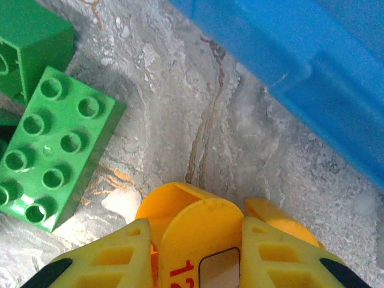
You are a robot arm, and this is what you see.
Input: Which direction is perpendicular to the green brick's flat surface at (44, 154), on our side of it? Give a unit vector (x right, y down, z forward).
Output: [0.07, 0.07, -1.00]
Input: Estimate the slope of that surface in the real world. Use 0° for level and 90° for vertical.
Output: 1°.
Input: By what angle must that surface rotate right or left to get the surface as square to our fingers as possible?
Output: Turn it left by 5°.
